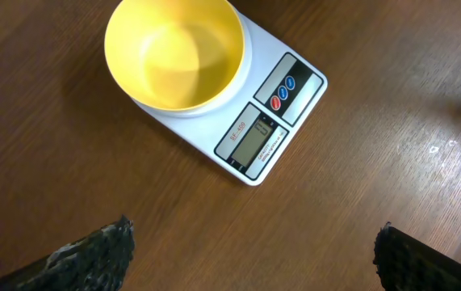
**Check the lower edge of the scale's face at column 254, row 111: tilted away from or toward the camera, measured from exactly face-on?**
Toward.

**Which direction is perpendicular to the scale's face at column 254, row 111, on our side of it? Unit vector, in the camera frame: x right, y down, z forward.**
x=0.04, y=-0.07, z=-1.00

